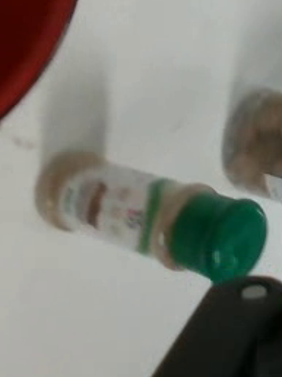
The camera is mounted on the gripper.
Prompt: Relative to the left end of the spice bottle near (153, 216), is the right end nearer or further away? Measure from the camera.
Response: nearer

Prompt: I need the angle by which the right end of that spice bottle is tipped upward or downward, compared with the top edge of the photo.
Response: 19° down

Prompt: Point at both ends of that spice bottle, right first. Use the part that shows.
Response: (260, 252) and (39, 178)

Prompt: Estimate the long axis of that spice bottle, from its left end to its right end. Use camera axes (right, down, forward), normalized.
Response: [0.71, 0.25, -0.66]

